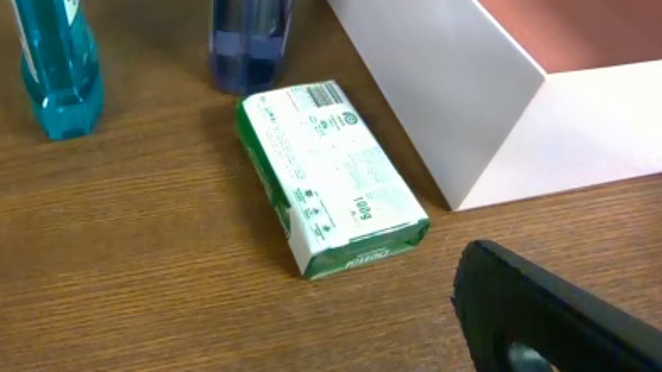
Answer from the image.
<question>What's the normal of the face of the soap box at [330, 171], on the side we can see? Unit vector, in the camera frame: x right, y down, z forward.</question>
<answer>[0.17, -0.56, -0.81]</answer>
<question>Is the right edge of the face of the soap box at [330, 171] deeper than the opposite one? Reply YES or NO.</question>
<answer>YES</answer>
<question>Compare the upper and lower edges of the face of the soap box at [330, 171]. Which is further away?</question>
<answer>Upper.</answer>
